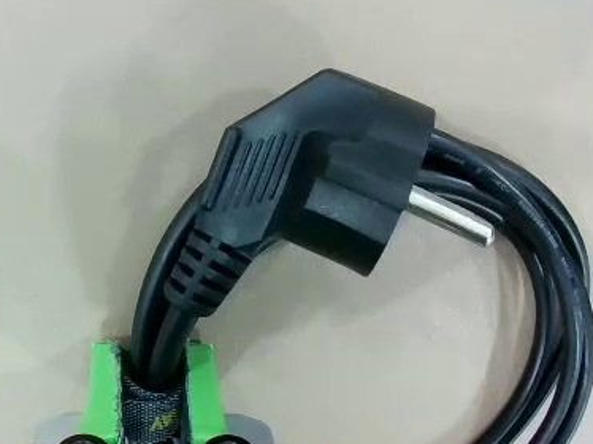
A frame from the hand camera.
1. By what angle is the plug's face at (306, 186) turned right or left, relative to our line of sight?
Right by 10°.
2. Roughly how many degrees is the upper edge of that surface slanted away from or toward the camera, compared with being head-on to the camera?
Toward the camera by 10°.
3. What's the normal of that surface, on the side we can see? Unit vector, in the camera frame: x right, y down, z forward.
(0.16, 0.23, -0.96)
